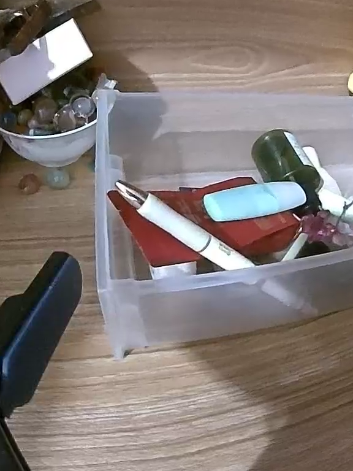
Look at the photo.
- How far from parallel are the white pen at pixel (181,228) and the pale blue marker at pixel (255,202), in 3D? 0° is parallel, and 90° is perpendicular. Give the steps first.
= Ends: left (116,182); right (249,273)
Axis, right to left (right, down, forward): x=-0.79, y=-0.53, z=-0.31
Other ends: right (305,193); left (204,210)
Other axis, left to right: x=0.93, y=-0.16, z=0.34
Result: 41 degrees
